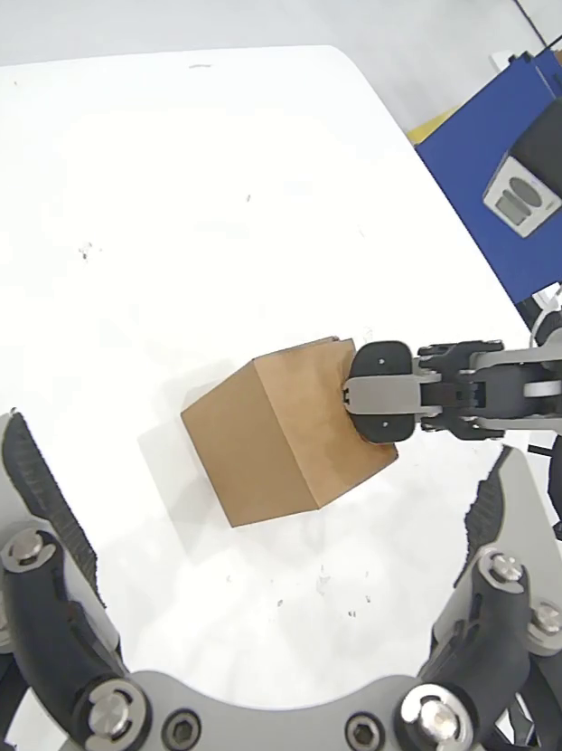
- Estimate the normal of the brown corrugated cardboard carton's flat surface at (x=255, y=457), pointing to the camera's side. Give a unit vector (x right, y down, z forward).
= [-0.63, 0.22, -0.74]
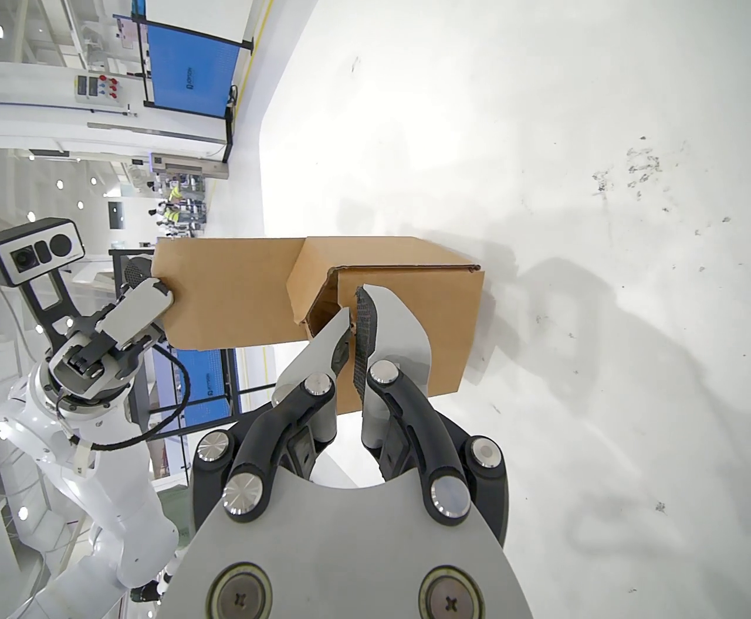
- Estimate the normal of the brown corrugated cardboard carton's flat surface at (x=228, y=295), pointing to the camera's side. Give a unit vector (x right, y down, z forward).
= [0.21, 0.37, -0.90]
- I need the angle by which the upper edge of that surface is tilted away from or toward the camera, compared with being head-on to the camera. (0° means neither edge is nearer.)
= 20° toward.
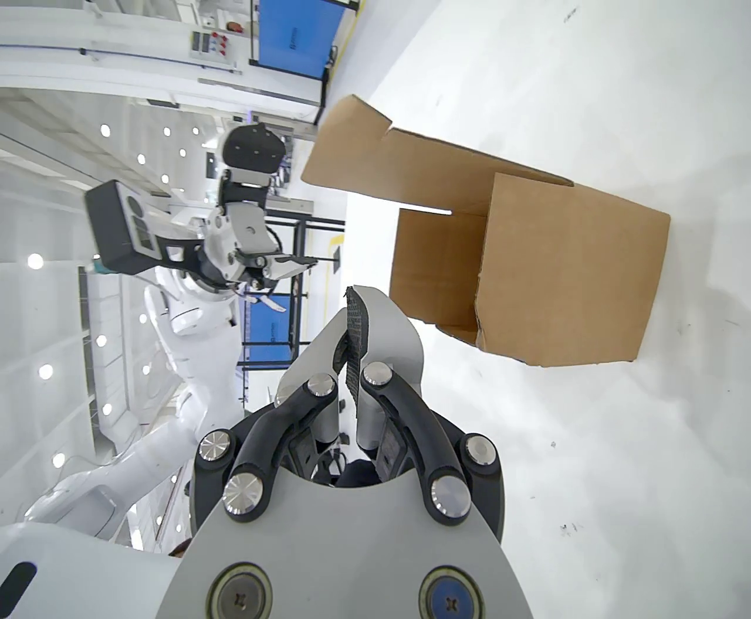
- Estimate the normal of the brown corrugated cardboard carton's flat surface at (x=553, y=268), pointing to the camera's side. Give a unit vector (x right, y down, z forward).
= [0.23, 0.21, -0.95]
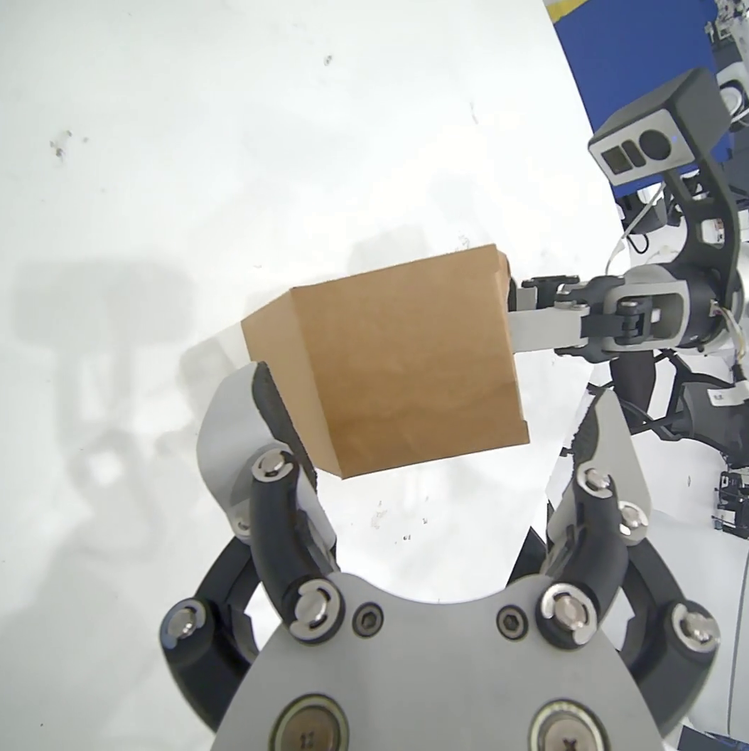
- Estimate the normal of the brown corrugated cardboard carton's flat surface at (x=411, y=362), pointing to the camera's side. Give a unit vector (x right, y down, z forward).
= [-0.15, 0.17, -0.97]
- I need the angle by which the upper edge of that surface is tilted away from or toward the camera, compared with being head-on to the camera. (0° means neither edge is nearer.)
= 8° toward.
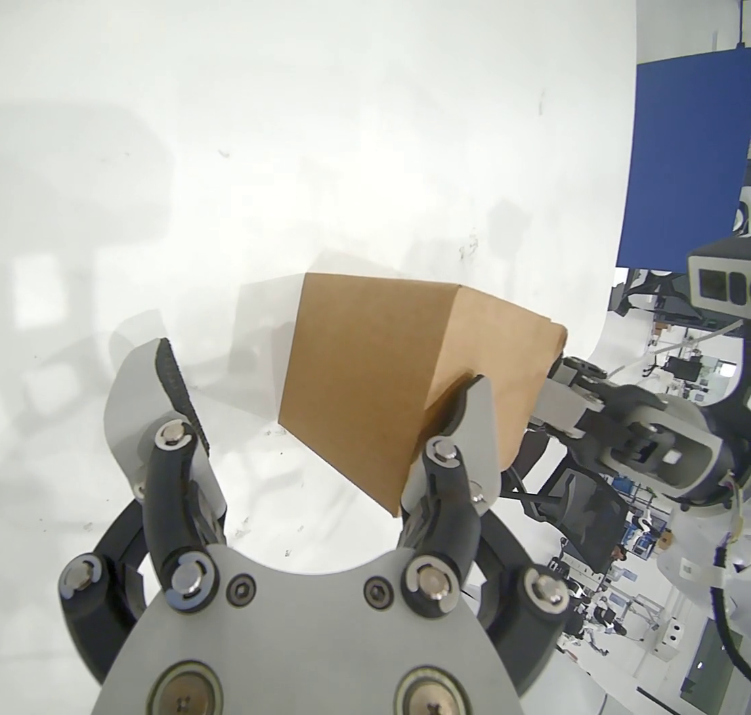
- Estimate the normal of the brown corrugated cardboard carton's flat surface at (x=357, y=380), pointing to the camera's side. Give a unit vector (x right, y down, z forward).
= [-0.65, -0.03, -0.76]
